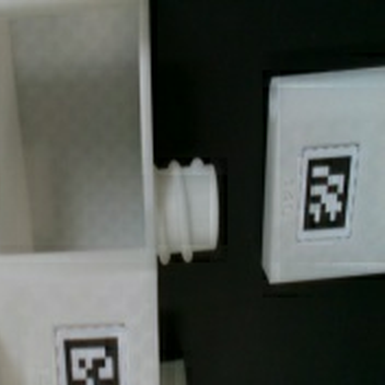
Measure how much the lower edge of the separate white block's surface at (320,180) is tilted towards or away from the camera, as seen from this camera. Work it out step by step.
Normal (right, down, forward): [0.13, 0.27, -0.95]
Result: 17° away from the camera

